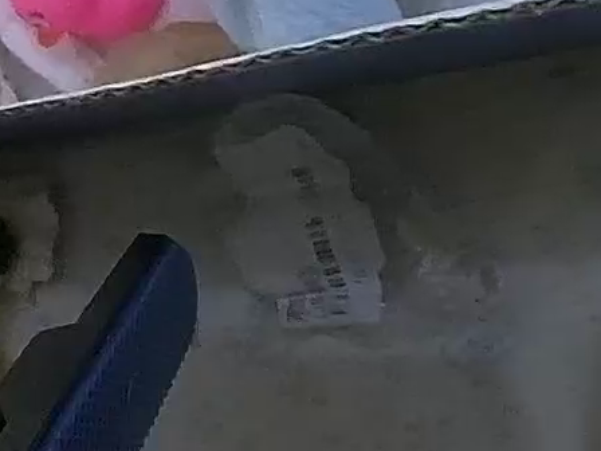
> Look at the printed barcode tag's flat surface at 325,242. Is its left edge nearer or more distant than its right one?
more distant
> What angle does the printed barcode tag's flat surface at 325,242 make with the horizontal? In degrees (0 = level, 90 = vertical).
24 deg
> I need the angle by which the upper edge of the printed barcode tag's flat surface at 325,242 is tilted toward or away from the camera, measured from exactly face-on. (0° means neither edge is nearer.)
toward by 21 deg
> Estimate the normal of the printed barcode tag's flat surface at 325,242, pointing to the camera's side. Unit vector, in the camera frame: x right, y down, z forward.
(-0.41, 0.31, -0.86)
